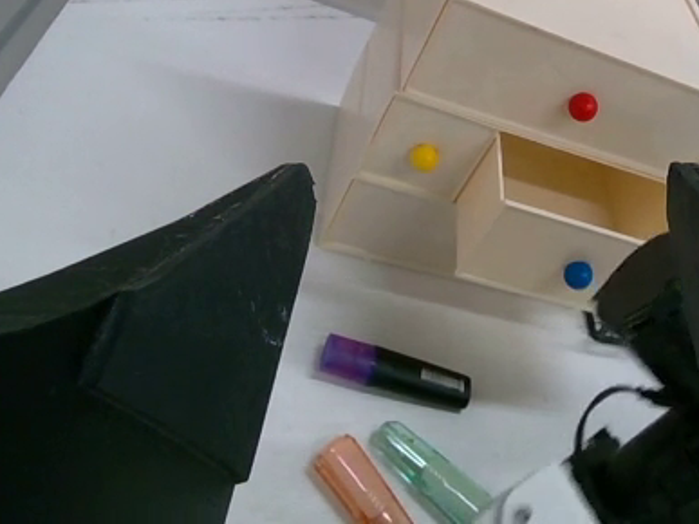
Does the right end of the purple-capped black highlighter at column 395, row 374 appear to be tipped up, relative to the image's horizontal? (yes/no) No
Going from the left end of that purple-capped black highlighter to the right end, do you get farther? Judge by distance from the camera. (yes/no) Yes
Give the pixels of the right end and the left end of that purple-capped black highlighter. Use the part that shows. column 470, row 396 and column 318, row 352
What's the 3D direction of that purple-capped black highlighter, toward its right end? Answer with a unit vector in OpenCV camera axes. (0.93, 0.33, 0.17)
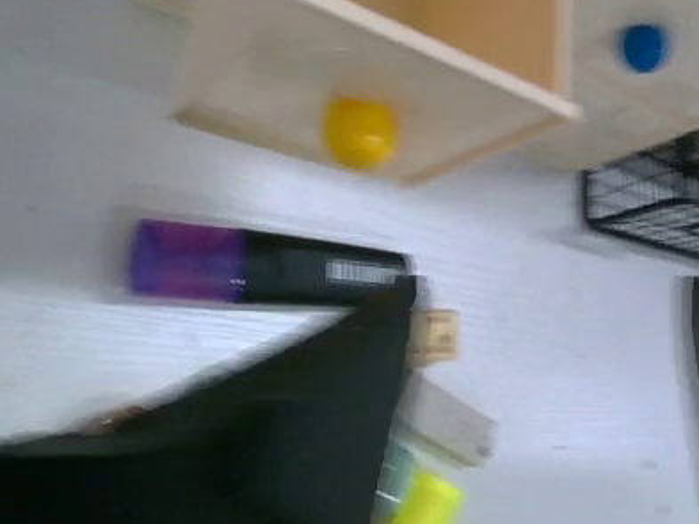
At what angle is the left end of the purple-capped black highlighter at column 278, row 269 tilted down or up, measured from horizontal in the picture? 3° up
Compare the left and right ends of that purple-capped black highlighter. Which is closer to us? Left
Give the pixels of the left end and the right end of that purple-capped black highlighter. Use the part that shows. column 129, row 262 and column 409, row 274
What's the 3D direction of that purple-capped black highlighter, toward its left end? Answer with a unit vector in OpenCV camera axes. (-0.87, -0.06, -0.48)
